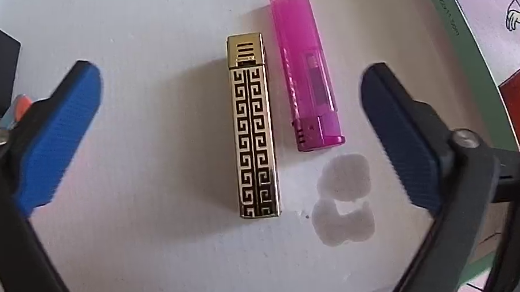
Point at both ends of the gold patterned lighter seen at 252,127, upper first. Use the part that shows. 244,33 and 260,219
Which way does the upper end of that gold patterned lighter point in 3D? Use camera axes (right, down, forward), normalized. [-0.09, -0.99, 0.10]
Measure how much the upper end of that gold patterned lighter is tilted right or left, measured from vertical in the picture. 5° left
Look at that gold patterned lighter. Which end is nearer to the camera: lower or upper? The lower end
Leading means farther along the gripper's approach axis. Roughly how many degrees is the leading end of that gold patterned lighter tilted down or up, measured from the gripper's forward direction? 40° up
